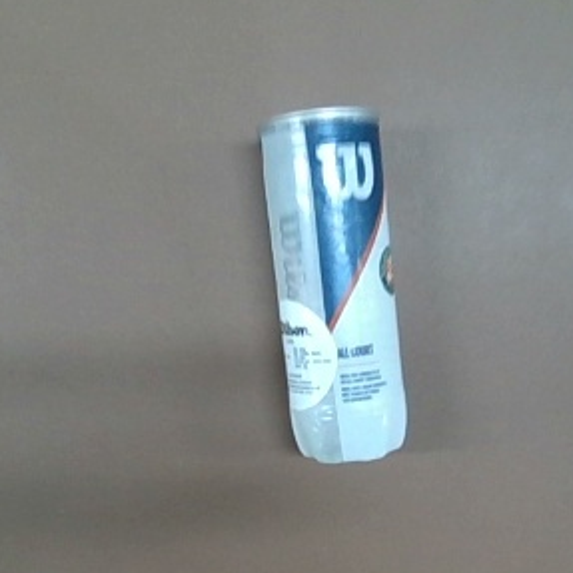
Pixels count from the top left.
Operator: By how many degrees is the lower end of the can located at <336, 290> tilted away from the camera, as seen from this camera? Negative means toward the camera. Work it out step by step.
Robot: Ends: lower <352, 460>; upper <318, 108>
Axis, upper to lower (right, down, forward): x=0.11, y=0.99, z=0.06
Result: 5
